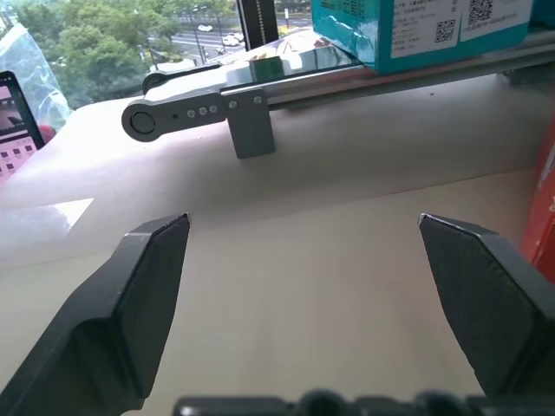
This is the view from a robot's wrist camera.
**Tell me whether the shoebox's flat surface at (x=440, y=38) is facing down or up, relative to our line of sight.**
Down

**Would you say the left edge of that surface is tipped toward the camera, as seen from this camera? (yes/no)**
Yes

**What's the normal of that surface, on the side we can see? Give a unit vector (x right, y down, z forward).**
(0.16, 0.52, -0.84)

